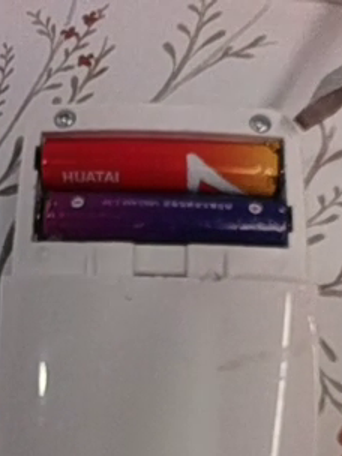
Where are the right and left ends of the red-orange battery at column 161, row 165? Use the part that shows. column 281, row 172 and column 41, row 165
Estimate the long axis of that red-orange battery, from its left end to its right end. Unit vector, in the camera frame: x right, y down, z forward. (1.00, 0.03, 0.02)
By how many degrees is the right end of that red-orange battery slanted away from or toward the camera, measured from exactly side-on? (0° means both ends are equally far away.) 0 degrees
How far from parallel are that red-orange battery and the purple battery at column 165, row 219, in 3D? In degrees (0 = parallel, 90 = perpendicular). 1 degree
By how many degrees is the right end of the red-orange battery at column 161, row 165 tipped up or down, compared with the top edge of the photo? 2 degrees down
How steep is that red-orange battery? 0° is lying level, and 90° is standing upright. 5 degrees
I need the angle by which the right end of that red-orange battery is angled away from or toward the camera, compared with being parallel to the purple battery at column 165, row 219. 0 degrees
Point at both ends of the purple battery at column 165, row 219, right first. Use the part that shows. column 290, row 227 and column 41, row 216
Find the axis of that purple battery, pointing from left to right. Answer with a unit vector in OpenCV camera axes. (1.00, 0.04, 0.01)
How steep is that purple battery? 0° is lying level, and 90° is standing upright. 4 degrees
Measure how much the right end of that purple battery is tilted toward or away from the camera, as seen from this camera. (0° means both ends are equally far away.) 0 degrees
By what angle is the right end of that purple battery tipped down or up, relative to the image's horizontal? 2 degrees down
